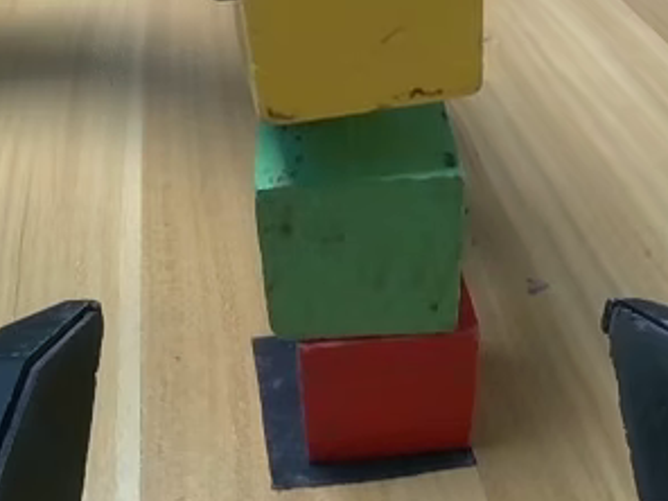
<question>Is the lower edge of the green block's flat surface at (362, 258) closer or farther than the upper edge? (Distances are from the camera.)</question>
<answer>farther</answer>
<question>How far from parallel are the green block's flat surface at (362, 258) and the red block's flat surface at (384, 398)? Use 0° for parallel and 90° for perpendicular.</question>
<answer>2°</answer>
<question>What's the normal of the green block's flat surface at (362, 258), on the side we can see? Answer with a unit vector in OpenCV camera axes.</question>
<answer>x=0.08, y=0.58, z=-0.81</answer>
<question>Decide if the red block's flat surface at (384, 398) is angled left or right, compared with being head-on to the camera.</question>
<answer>right</answer>
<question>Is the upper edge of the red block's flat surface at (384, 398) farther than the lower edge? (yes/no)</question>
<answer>no</answer>
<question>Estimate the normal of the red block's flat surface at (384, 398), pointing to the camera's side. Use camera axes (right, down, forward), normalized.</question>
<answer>x=0.11, y=0.57, z=-0.81</answer>
